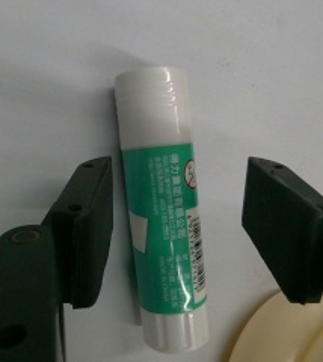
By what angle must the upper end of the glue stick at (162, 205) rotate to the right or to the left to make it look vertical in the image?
turn it 7 deg to the right
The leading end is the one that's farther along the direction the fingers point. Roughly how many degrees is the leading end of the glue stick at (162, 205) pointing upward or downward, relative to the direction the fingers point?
75 deg upward
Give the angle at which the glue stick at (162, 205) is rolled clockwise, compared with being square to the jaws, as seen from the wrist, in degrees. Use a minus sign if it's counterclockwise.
-8
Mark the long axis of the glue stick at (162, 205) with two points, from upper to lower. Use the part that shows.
(145, 68) and (181, 351)
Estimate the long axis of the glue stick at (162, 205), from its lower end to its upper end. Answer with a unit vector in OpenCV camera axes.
x=-0.13, y=-0.99, z=-0.05
